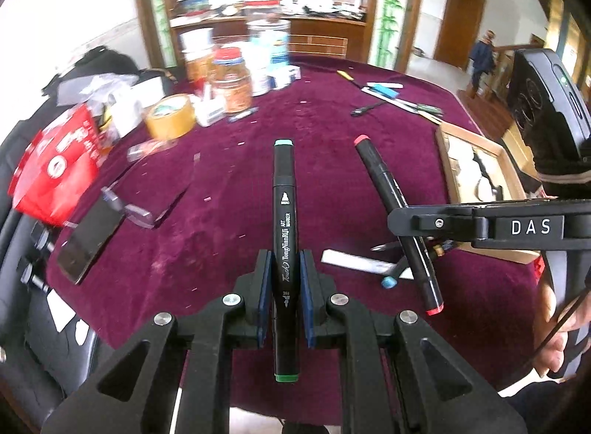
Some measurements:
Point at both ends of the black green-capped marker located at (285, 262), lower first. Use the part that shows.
(287, 382) and (283, 139)
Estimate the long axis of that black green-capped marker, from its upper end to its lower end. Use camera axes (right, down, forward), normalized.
(0.03, 0.95, -0.32)
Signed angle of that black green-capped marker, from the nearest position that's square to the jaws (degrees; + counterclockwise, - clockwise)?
1
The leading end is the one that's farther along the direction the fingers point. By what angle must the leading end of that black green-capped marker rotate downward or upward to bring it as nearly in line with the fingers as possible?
Turn it 51 deg downward
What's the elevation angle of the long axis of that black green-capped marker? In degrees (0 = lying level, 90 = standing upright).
13 deg
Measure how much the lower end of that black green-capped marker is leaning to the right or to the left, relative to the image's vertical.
1 deg to the right
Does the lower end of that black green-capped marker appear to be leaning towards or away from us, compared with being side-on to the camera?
Towards us
